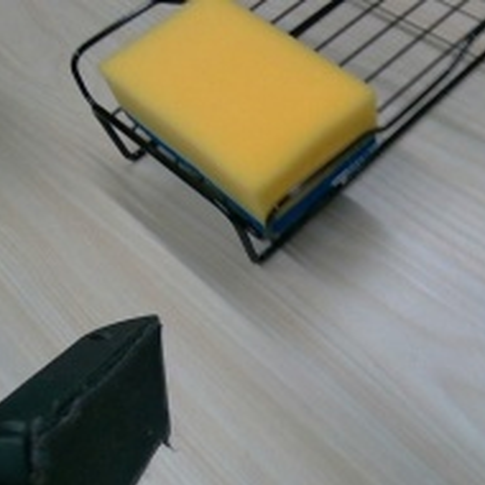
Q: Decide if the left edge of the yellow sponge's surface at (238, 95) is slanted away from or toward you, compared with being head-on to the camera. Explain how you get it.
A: Normal (right, down, forward): x=-0.26, y=-0.52, z=-0.82
Result: Away.
